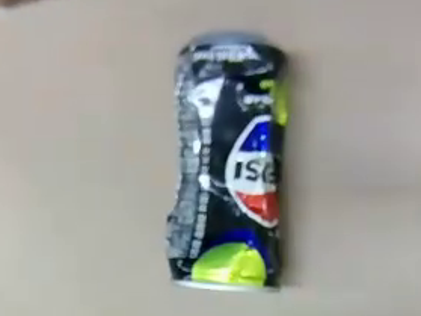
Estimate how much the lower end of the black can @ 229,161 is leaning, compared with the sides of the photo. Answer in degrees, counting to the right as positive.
-2
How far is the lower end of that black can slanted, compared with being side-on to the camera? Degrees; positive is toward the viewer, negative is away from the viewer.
6
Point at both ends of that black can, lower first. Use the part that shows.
224,288 and 232,34
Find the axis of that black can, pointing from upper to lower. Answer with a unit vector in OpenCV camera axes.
[-0.04, 0.99, -0.11]
